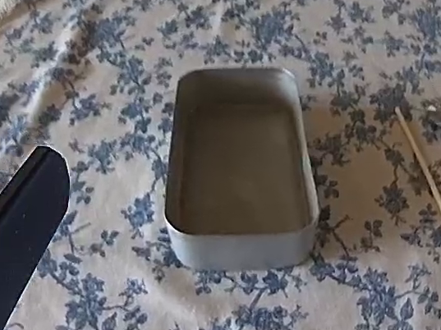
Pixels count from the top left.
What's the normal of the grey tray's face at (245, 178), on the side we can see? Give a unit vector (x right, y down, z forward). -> [-0.05, -0.65, -0.76]
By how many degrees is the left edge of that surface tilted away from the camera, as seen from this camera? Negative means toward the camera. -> 2
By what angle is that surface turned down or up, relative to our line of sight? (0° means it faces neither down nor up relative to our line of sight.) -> up by 39°
